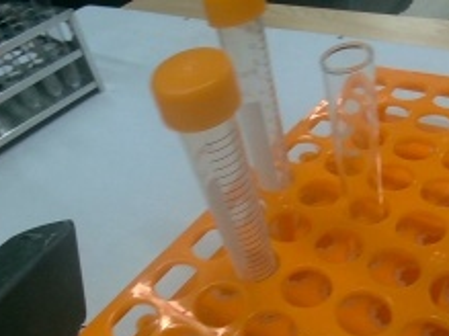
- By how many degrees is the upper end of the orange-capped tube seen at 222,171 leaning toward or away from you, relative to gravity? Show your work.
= Ends: upper 179,53; lower 261,279
Axis, lower to upper (right, down, forward): [-0.25, -0.70, -0.67]
Up: [-0.21, -0.79, -0.58]
Result: toward me by 7 degrees
